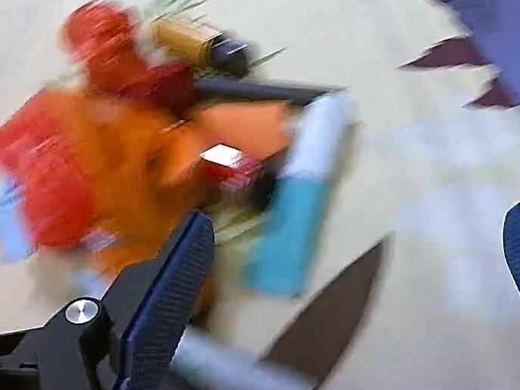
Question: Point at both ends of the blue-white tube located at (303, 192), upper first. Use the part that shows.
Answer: (334, 90) and (272, 295)

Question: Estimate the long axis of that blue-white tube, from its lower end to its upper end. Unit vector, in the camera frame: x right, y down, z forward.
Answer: (0.31, -0.86, 0.40)

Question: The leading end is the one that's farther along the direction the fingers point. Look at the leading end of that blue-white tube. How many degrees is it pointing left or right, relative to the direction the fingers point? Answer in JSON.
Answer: {"direction": "right", "degrees": 14}

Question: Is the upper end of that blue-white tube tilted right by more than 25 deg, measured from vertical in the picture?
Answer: No.

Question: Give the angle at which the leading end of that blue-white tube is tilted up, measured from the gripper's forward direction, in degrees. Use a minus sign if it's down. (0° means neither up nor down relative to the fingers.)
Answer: 35

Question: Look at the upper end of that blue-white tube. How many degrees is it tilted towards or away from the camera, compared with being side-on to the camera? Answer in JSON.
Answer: {"direction": "away", "degrees": 27}

